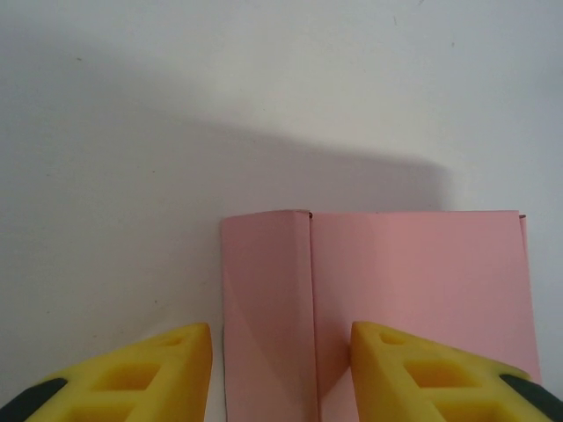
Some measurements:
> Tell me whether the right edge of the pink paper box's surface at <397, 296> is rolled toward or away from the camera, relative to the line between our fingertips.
Away.
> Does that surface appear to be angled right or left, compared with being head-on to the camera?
Right.
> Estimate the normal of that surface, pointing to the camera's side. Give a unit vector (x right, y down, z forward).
[0.57, -0.11, -0.81]
